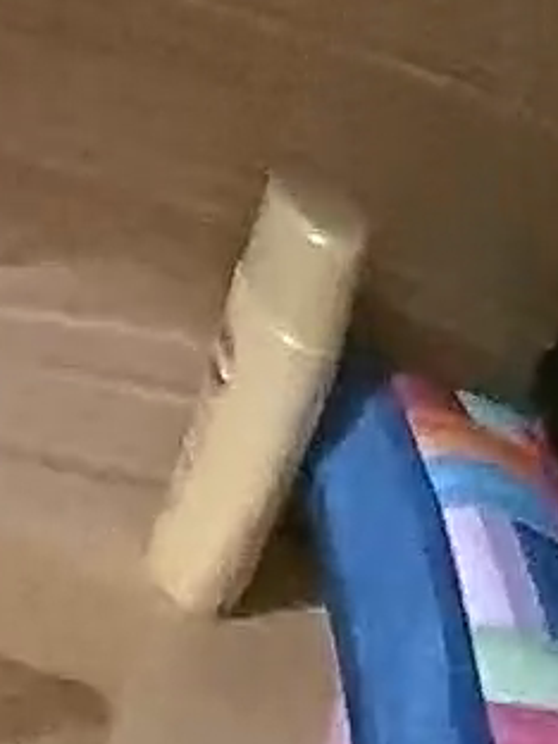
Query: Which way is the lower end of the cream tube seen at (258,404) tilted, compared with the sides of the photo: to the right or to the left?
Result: to the left
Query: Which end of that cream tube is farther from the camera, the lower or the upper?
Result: the lower end
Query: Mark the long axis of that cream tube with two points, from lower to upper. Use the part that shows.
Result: (173,613) and (328,190)
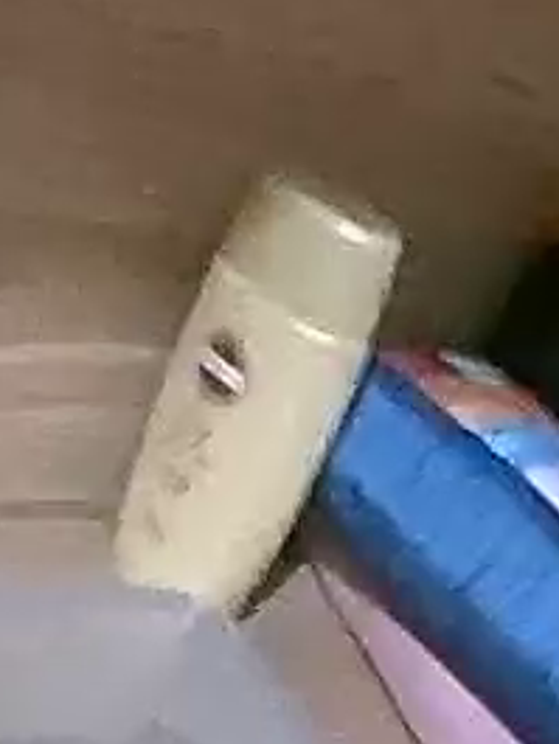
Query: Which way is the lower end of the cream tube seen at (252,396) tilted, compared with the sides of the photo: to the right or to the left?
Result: to the left
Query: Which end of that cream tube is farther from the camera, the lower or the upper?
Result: the lower end
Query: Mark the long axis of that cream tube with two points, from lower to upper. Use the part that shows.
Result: (166,602) and (336,191)
